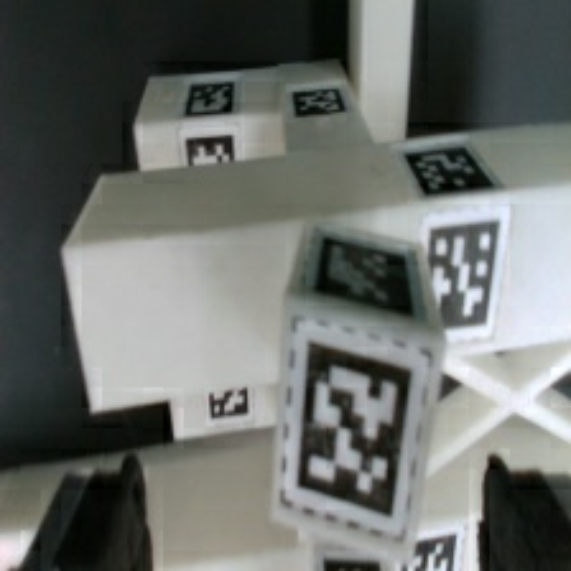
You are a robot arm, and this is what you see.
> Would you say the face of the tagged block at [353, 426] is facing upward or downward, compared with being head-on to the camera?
down
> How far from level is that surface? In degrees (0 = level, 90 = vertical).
16°
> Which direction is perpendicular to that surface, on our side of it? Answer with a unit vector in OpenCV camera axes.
[-0.20, 0.35, -0.92]
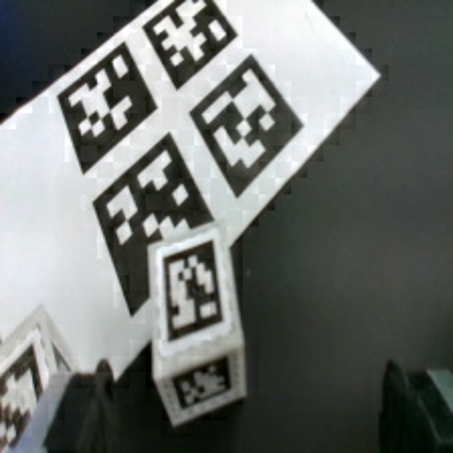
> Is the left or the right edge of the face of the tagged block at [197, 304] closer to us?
right
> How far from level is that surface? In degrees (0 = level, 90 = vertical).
1°
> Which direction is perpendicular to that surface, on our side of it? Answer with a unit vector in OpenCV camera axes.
[-0.08, -0.59, -0.80]
